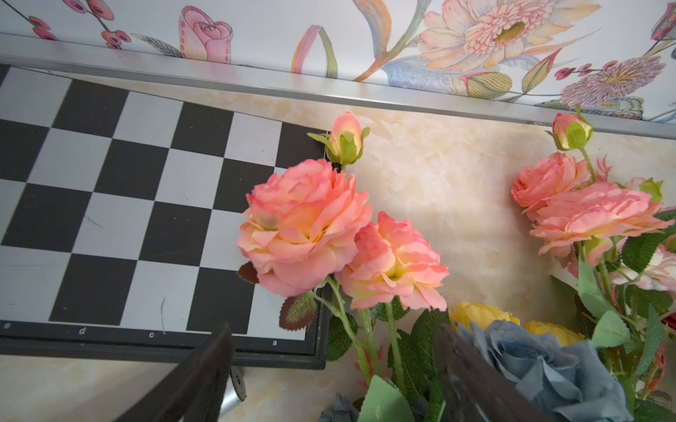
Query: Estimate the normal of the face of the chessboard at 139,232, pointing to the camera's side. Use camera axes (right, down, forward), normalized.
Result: (0.20, -0.21, -0.96)
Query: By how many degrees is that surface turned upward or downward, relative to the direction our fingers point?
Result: upward by 40°
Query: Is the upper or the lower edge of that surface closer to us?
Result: the lower edge
